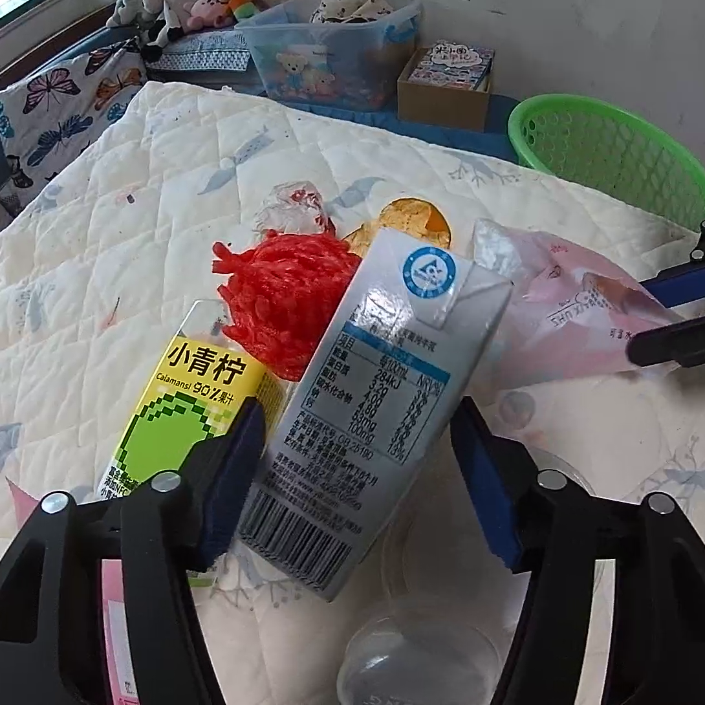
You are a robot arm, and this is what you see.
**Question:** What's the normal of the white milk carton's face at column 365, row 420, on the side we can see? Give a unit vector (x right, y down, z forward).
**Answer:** [-0.25, -0.04, -0.97]

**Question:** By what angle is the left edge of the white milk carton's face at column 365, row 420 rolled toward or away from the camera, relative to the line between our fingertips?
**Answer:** 15° away from the camera

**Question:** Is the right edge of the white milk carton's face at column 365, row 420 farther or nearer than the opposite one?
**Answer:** nearer

